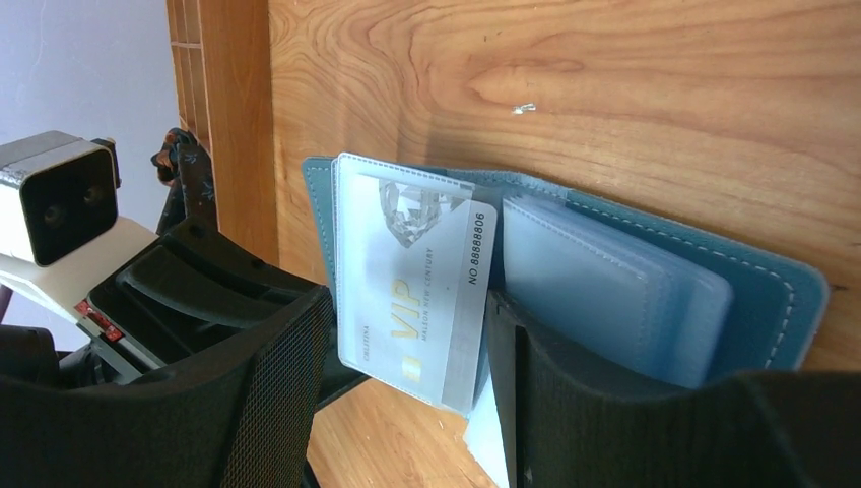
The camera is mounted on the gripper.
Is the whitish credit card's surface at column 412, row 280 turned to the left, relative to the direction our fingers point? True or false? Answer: True
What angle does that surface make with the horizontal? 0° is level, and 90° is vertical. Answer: 29°
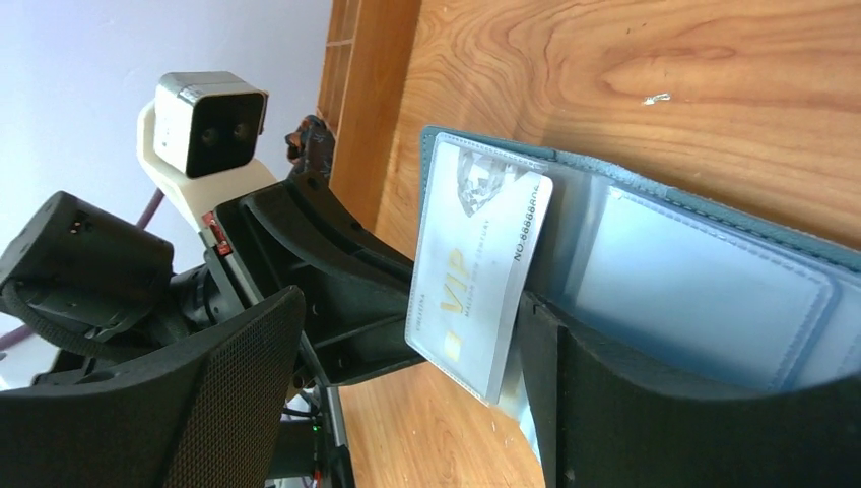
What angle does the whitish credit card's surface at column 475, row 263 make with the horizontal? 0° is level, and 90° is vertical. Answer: 23°
